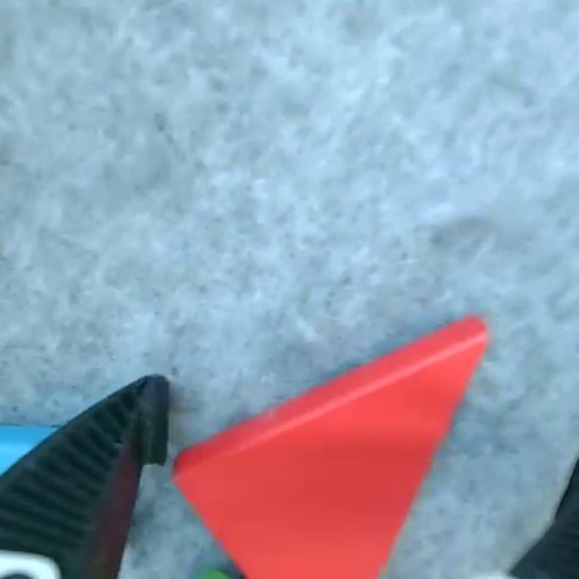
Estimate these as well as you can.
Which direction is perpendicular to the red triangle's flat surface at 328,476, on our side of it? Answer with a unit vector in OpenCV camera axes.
[0.04, 0.40, -0.92]
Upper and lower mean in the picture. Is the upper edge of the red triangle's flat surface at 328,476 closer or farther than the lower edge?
Closer
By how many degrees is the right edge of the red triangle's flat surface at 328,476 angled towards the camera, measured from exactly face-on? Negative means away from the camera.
-6
